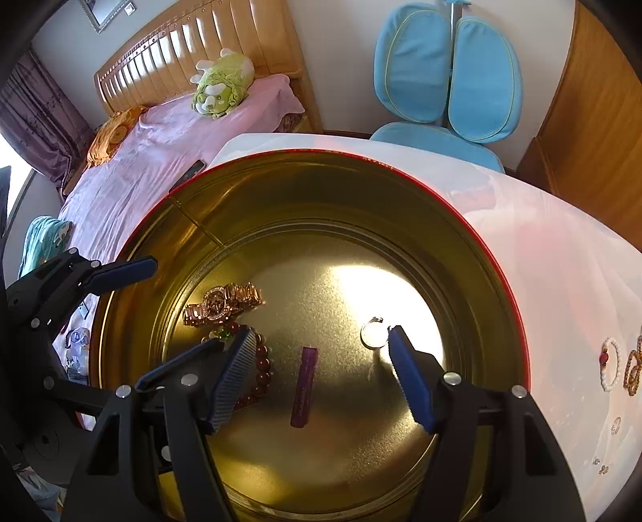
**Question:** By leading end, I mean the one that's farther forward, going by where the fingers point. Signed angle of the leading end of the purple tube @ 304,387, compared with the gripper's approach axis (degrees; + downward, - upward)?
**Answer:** -54

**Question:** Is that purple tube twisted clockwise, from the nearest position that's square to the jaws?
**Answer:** Yes.

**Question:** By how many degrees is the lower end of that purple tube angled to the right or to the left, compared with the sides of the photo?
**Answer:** To the left by 9°.

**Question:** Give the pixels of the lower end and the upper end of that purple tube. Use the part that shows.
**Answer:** 297,427 and 311,347

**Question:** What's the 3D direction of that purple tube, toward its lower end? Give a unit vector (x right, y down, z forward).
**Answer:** [-0.16, 0.91, -0.37]

